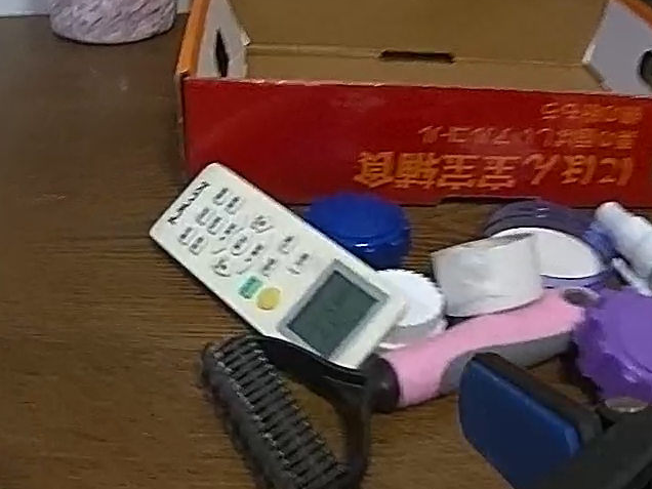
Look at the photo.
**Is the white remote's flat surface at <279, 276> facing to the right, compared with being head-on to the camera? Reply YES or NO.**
NO

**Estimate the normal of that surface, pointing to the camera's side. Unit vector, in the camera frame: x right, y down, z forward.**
(-0.35, -0.45, -0.82)

